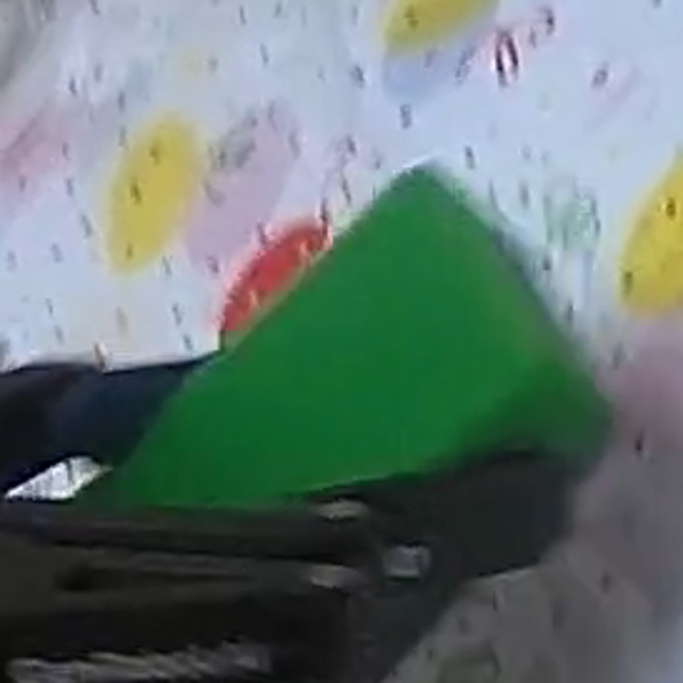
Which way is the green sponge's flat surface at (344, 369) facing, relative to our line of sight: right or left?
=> Left
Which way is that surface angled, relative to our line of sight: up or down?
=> Up
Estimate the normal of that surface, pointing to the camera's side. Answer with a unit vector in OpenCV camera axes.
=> x=-0.61, y=-0.52, z=-0.60
